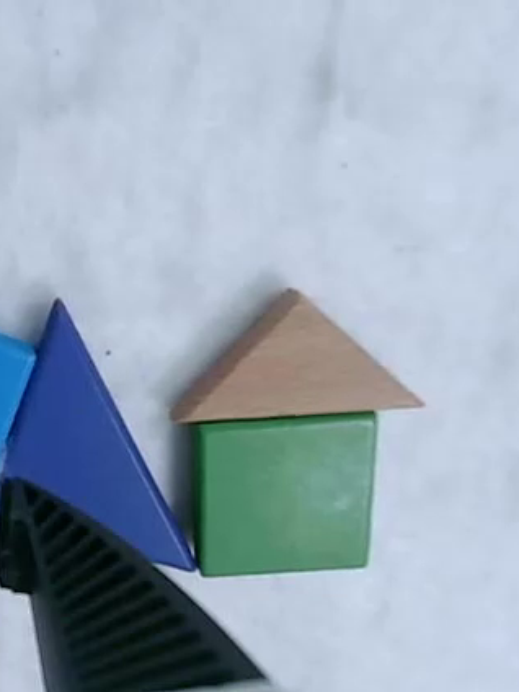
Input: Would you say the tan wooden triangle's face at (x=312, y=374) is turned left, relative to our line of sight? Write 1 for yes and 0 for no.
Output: 0
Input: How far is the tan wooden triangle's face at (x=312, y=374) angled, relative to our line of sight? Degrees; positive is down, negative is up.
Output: 16
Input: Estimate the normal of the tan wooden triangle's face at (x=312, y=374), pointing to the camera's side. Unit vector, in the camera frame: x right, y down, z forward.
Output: (0.25, 0.22, -0.94)
